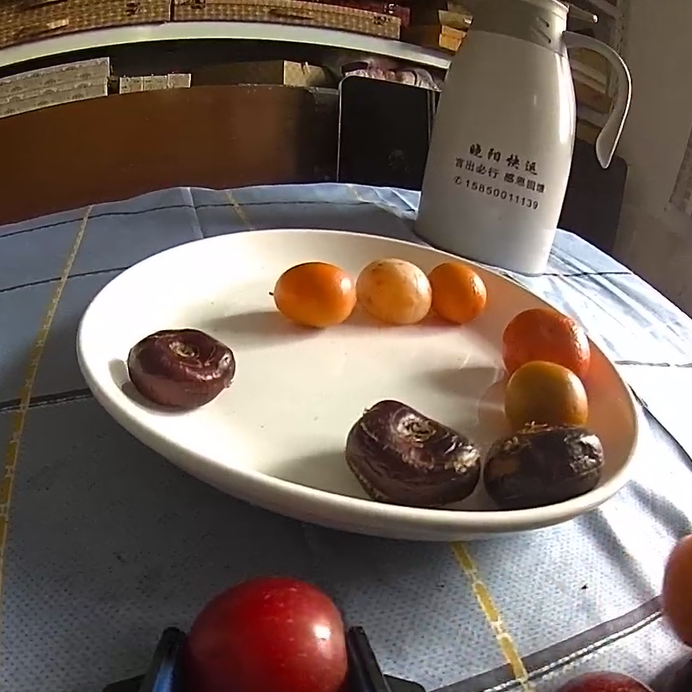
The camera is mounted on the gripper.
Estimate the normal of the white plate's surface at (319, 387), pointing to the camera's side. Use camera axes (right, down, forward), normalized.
x=0.16, y=-0.86, z=-0.49
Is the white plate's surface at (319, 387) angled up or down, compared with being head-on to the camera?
Up.
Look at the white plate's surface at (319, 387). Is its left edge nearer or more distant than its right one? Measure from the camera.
Nearer.
